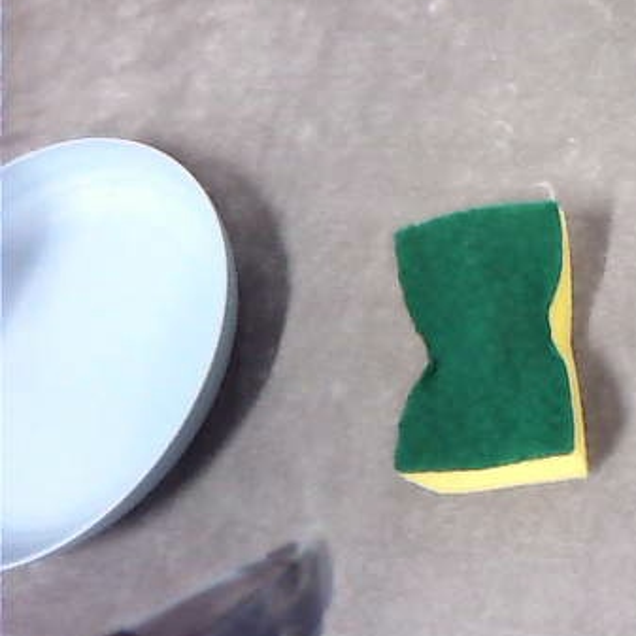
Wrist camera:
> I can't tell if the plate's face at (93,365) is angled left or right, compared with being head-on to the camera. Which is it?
Left
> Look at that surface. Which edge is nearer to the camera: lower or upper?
Lower
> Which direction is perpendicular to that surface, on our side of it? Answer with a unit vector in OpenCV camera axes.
[-0.55, -0.37, -0.75]
